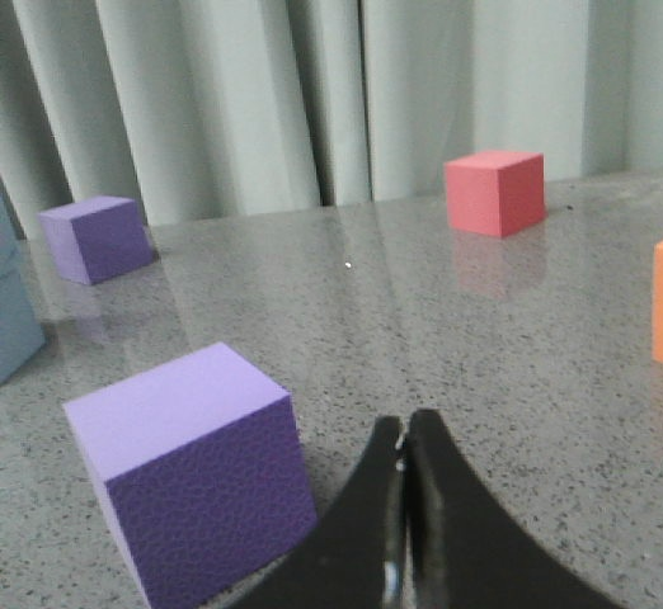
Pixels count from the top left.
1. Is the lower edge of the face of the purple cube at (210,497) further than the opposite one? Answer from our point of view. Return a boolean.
True
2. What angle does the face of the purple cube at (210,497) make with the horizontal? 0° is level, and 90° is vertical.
89°
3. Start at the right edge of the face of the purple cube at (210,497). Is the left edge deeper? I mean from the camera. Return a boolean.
False
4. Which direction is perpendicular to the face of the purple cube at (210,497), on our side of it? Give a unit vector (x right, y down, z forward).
[0.52, 0.23, -0.82]
